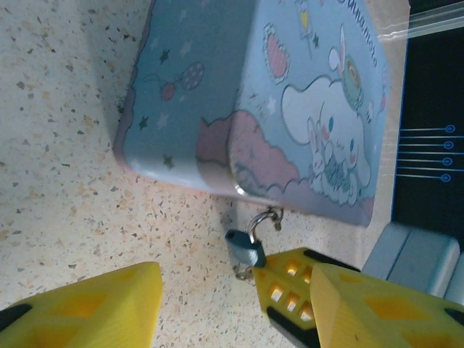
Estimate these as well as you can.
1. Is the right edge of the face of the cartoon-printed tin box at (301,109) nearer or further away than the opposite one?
Further away.
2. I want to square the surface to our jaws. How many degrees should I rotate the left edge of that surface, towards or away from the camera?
Turn it 50 degrees away from the camera.
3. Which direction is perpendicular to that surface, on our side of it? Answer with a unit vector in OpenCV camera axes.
(0.75, 0.09, -0.65)
